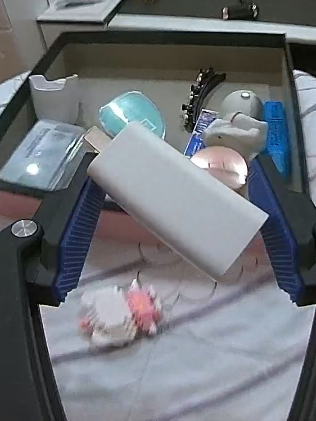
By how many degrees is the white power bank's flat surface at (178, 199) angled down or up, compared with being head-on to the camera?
Up by 8 degrees
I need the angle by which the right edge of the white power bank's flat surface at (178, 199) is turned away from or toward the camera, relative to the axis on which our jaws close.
Toward the camera by 7 degrees
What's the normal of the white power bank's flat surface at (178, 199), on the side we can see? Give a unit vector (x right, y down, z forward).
x=-0.16, y=-0.11, z=-0.98
